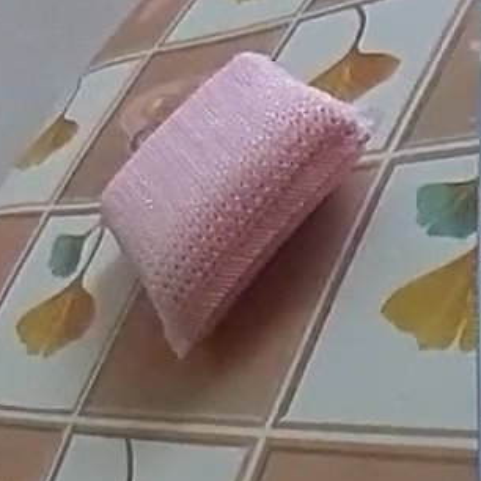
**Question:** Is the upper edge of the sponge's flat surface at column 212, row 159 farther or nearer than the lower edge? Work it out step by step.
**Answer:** Normal (right, down, forward): (-0.55, -0.61, -0.57)
Result: farther

